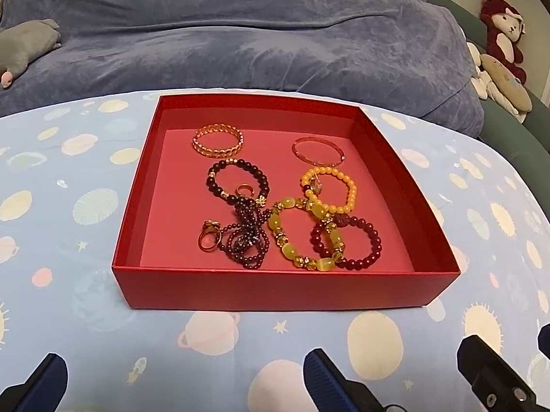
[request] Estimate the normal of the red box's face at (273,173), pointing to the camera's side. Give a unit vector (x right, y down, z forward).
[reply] (0.16, -0.71, -0.68)
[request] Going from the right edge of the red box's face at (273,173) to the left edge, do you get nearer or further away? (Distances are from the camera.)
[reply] Nearer.
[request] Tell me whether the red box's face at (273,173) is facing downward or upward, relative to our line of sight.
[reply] Up.
